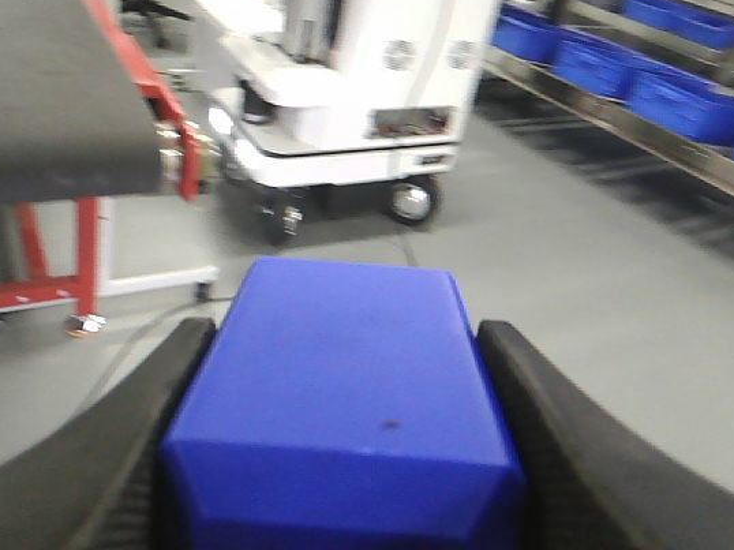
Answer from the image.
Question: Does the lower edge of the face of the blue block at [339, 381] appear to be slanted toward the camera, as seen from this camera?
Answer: yes

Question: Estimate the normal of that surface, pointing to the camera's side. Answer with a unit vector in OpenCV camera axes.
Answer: [0.09, -0.90, -0.43]

